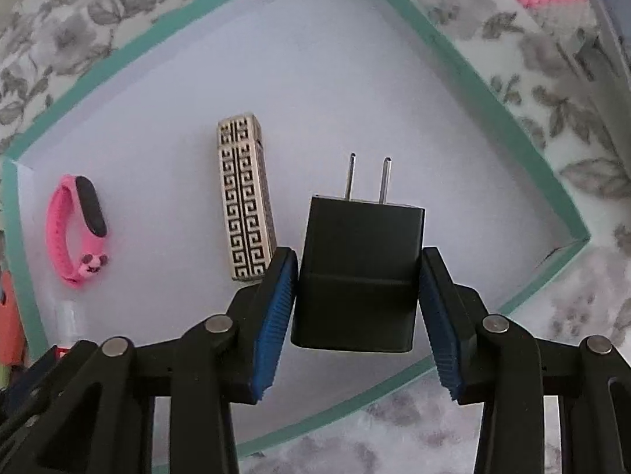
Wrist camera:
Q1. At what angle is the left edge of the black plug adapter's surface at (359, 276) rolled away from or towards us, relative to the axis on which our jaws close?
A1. 4 deg towards

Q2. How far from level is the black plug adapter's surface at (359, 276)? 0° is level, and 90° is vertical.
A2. 10 deg

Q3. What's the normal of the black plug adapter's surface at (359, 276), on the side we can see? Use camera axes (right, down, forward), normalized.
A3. x=-0.02, y=-0.06, z=-1.00

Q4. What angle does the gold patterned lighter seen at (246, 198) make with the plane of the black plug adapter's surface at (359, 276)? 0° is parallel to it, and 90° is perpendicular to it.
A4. 6 deg

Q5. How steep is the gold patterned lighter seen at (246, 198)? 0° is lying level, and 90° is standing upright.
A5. 0 deg

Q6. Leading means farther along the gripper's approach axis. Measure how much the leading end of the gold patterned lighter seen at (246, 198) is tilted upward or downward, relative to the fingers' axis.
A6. 55 deg up

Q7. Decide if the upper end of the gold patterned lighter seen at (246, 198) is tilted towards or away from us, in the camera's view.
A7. away

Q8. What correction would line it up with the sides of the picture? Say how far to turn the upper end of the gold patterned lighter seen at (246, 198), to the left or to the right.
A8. turn it 6 deg right

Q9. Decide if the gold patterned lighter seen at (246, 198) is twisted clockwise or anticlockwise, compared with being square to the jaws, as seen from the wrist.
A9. anticlockwise

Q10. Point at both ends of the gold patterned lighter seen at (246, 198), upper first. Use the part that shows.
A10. (238, 114) and (257, 281)

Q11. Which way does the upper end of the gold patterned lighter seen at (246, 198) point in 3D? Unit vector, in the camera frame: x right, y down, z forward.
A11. x=-0.17, y=-0.97, z=0.16

